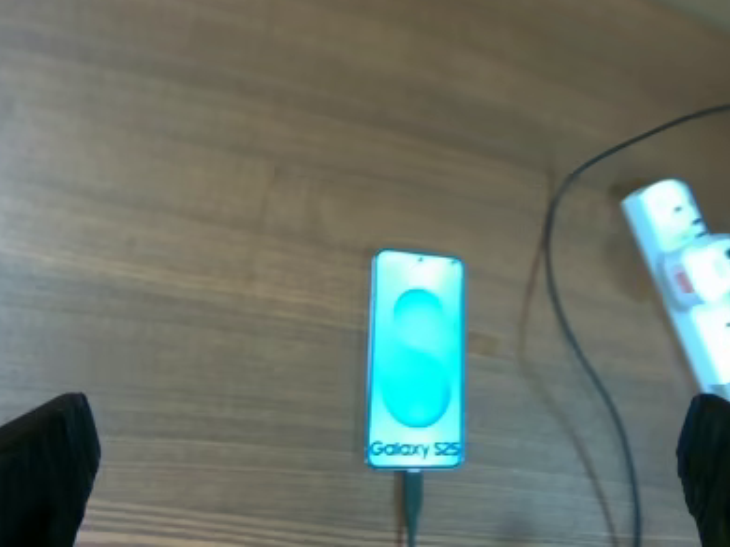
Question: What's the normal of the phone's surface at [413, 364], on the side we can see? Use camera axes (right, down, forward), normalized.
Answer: x=0.30, y=-0.18, z=-0.94

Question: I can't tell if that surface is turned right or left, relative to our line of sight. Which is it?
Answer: right

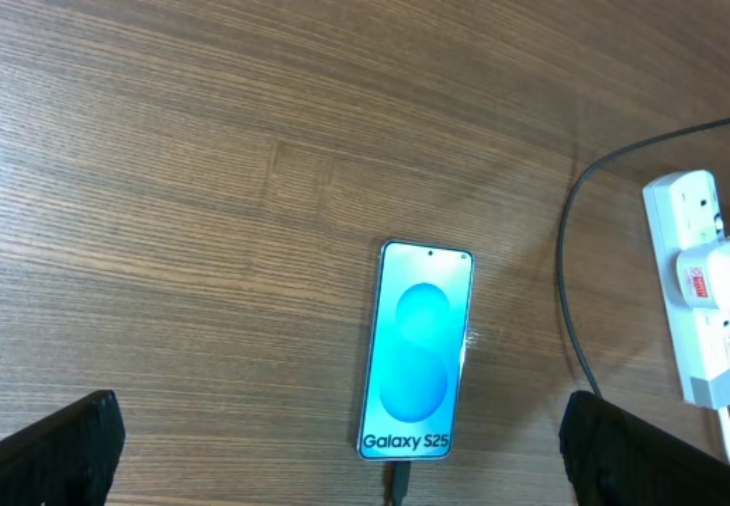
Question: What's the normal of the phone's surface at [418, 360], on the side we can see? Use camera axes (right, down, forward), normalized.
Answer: x=0.33, y=0.02, z=-0.94

